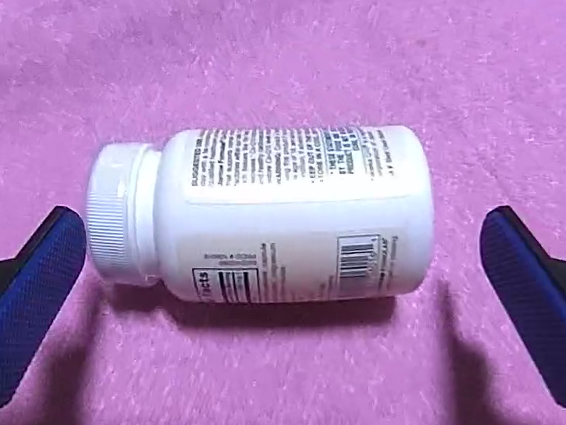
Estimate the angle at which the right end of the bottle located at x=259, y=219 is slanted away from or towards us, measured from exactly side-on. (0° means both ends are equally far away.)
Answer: Towards us by 7°.
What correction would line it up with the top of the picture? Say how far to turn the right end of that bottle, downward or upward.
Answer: 0°.
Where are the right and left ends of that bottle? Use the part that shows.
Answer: x=434, y=212 and x=84, y=213
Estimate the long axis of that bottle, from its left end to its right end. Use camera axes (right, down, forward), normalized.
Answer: [1.00, -0.01, -0.06]
